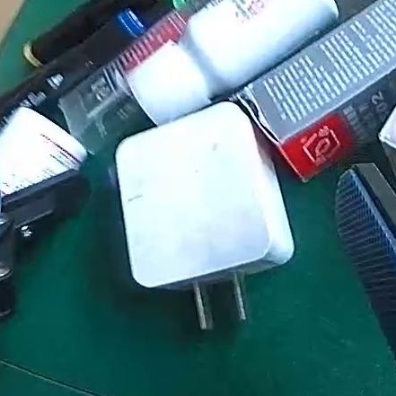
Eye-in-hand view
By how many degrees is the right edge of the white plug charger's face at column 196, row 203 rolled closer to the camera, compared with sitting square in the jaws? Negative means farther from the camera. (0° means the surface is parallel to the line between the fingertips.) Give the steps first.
Normal (right, down, forward): (-0.42, -0.23, -0.88)
Line between the fingertips: (1.00, -0.01, 0.07)
Result: 29
